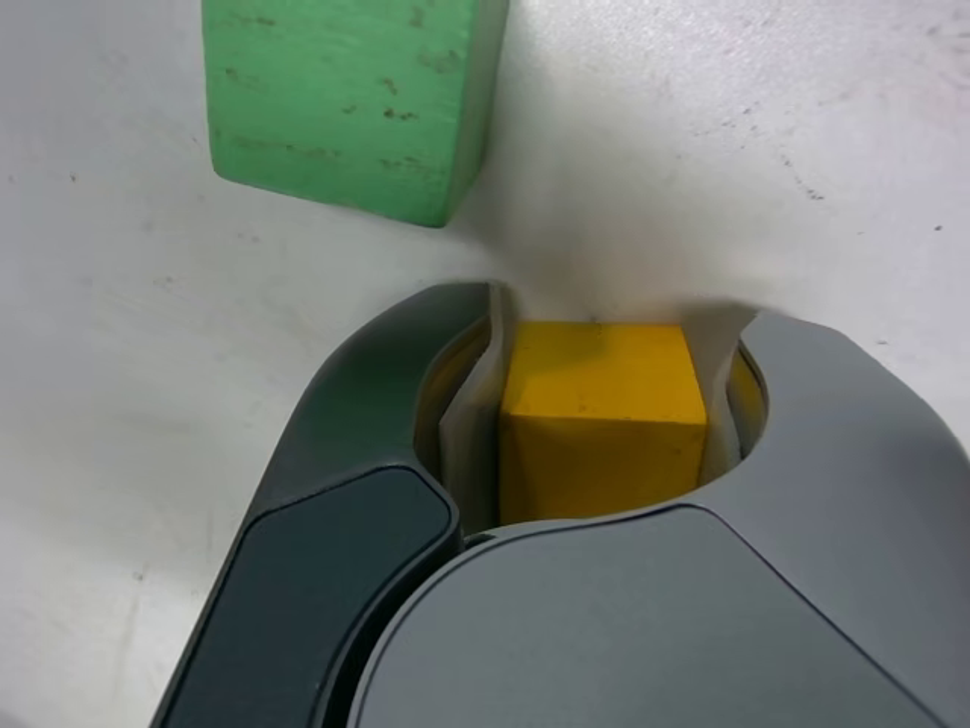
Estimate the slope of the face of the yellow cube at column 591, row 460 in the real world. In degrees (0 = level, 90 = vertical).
4 deg
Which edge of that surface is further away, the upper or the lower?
lower
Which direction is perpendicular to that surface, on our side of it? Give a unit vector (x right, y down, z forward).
x=-0.14, y=0.46, z=-0.88
